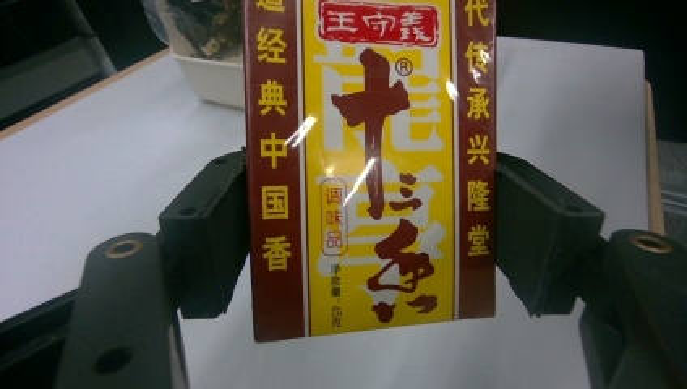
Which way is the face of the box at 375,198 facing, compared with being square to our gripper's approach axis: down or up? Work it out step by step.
Normal (right, down, forward): [0.10, -0.08, -0.99]
Fingers: [0.00, -0.30, 0.95]
Result: up

